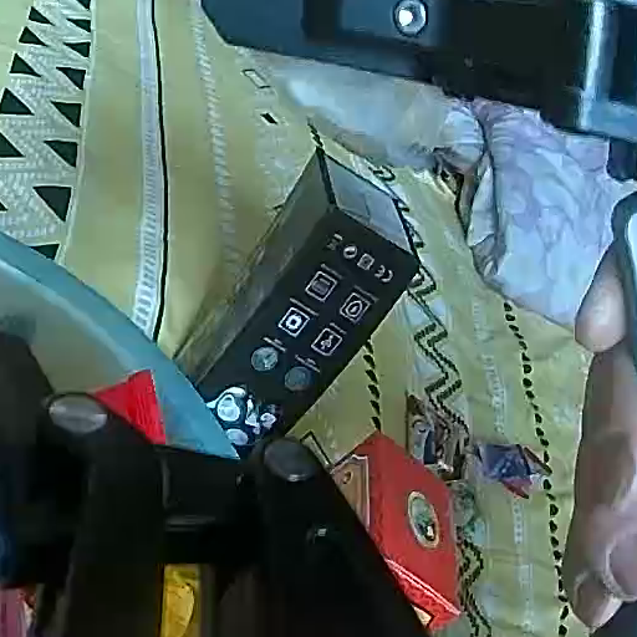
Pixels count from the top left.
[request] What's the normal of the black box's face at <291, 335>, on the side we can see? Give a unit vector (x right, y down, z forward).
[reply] x=0.10, y=0.51, z=-0.85
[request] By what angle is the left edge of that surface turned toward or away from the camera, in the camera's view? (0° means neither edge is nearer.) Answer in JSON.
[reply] {"direction": "toward", "degrees": 4}
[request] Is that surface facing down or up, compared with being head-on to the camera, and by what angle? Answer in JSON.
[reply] {"direction": "down", "degrees": 32}
